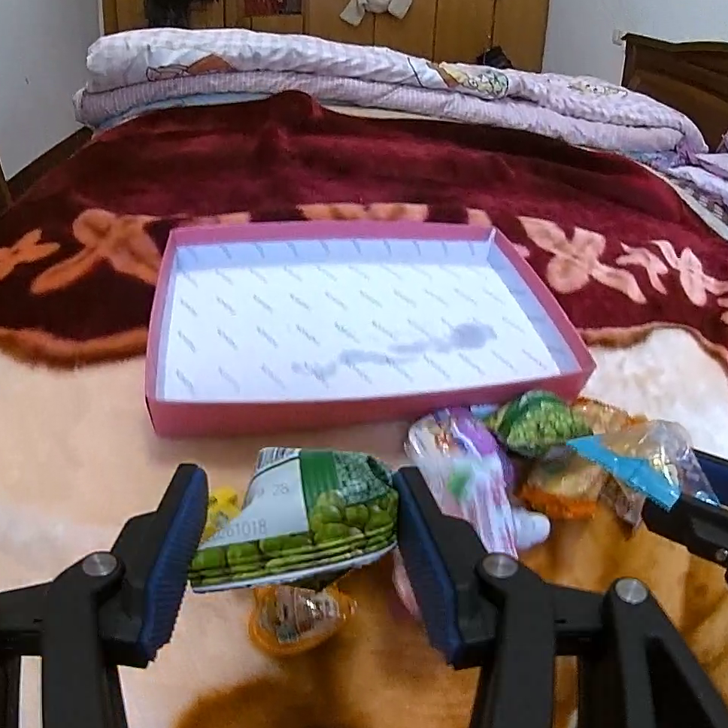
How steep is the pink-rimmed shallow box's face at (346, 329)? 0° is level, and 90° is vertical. 1°
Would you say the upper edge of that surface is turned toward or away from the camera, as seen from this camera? away
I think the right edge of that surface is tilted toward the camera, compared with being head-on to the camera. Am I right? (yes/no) no
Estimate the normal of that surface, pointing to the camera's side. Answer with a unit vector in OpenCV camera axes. [0.15, -0.68, -0.72]
